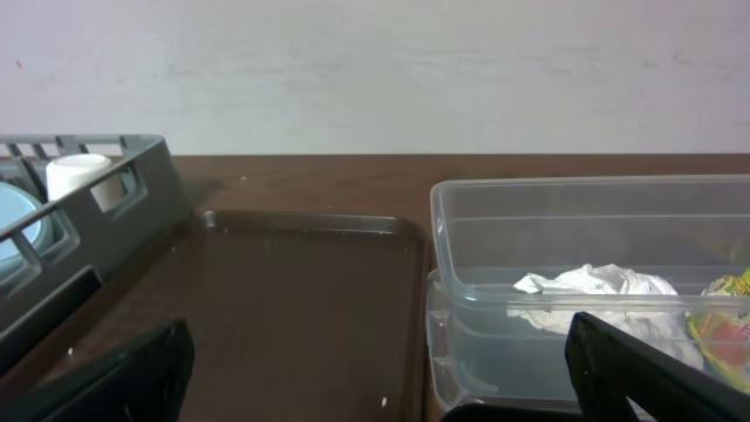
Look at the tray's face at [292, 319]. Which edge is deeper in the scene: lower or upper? upper
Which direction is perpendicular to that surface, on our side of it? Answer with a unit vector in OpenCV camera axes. [-0.06, -0.85, -0.52]
